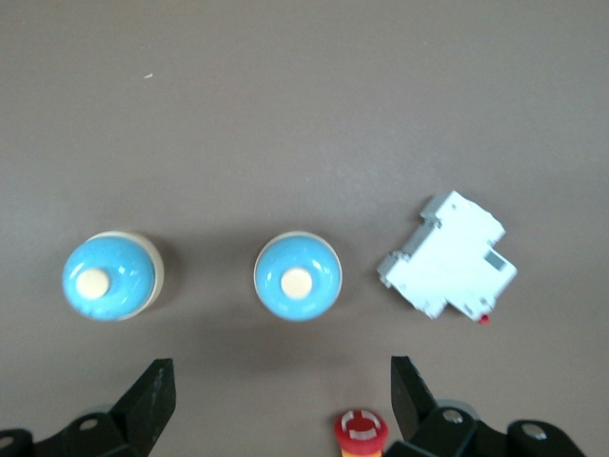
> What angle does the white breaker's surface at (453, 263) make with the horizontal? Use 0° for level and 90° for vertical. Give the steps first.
Normal (right, down, forward): (-0.02, 0.07, -1.00)
Up: (-0.02, 0.05, -1.00)
Result: 1 degree
